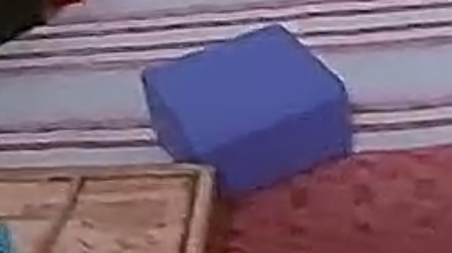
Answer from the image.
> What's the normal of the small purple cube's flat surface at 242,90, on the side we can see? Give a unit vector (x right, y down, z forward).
x=-0.15, y=-0.78, z=-0.60
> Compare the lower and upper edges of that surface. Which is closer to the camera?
lower
